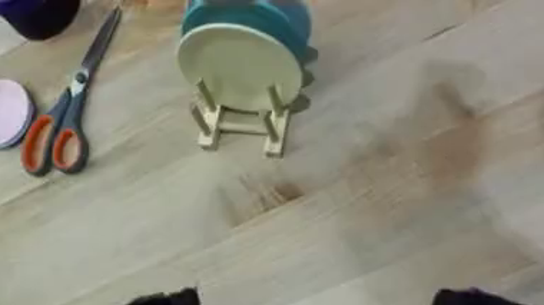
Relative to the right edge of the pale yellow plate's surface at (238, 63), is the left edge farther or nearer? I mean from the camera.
farther
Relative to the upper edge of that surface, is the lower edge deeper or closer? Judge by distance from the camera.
deeper
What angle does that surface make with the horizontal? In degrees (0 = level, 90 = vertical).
80 degrees
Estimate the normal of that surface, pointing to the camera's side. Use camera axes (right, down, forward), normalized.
x=-0.20, y=0.85, z=-0.49
